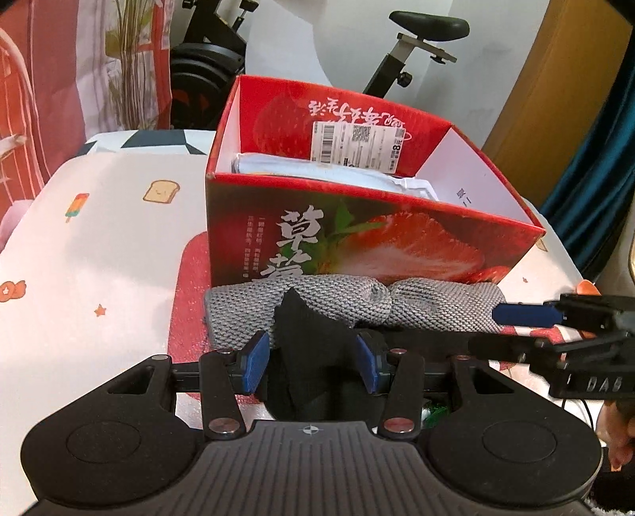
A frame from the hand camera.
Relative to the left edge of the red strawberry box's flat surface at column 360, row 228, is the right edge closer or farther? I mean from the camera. farther
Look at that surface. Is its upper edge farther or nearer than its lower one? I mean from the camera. nearer
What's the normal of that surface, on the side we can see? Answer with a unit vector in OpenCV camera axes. x=0.13, y=0.75, z=-0.65
